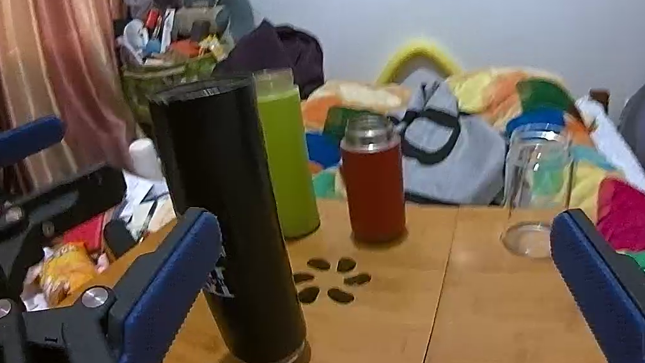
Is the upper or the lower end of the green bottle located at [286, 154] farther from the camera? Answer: the lower end
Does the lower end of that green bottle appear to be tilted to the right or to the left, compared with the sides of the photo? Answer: to the right
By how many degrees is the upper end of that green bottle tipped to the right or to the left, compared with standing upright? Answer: 0 deg
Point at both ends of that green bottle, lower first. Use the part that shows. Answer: [301, 237] and [274, 70]
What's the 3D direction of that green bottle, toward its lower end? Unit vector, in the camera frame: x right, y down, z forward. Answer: [0.13, 0.91, 0.39]
